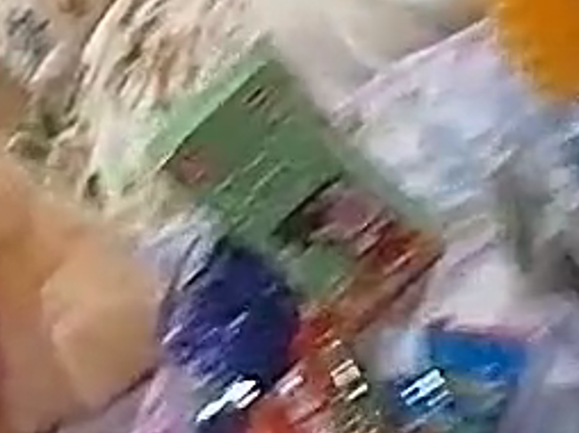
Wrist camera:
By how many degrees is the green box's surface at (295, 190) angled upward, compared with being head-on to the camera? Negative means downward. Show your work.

Normal (right, down, forward): [0.02, 0.41, -0.91]
Result: -23

